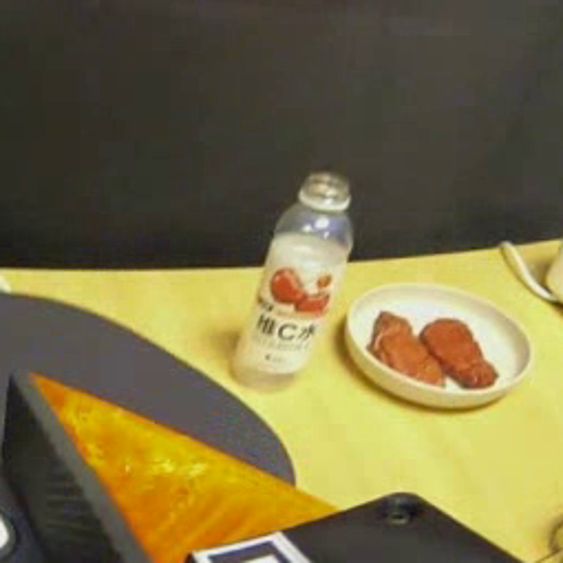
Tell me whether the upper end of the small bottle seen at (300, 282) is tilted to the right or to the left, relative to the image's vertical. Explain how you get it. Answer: Ends: upper (327, 172); lower (263, 389)
Result: To the right
